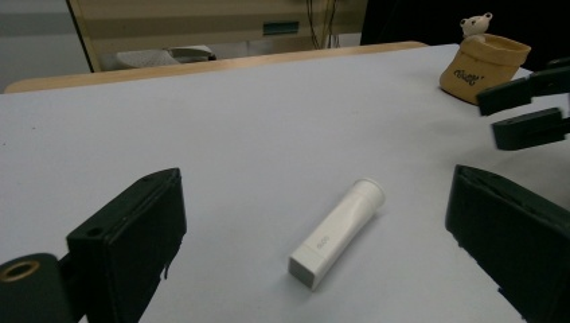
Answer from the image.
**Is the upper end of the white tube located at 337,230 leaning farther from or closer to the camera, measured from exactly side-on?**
farther

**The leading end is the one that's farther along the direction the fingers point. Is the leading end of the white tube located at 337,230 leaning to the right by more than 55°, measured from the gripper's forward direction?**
no

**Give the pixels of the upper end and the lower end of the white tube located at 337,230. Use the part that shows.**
378,184 and 295,278

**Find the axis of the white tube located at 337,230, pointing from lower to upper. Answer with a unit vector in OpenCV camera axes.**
[0.64, -0.46, 0.61]

